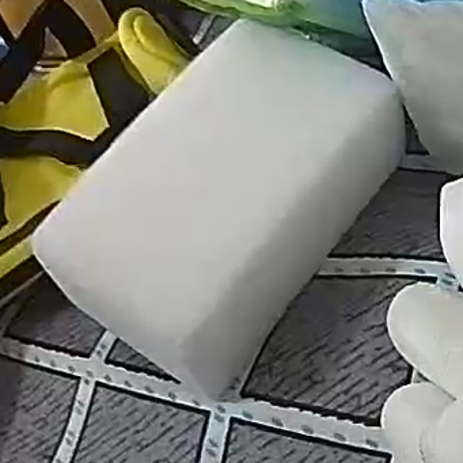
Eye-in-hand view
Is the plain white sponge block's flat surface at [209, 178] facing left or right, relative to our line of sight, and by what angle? 17 deg left
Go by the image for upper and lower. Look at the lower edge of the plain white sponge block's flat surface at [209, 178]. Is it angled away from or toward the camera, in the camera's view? toward
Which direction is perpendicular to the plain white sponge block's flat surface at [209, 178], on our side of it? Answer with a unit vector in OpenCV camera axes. (-0.23, -0.50, -0.84)
